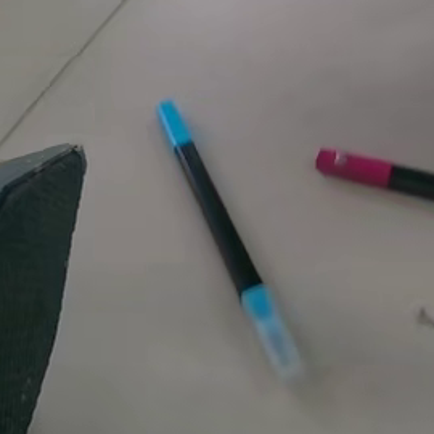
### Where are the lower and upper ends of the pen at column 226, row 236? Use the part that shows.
column 294, row 378 and column 161, row 102

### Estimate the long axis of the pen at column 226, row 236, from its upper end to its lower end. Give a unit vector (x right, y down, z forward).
x=0.35, y=0.72, z=-0.60

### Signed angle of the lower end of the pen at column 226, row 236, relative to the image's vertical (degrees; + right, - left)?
26

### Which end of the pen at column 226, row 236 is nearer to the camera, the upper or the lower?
lower

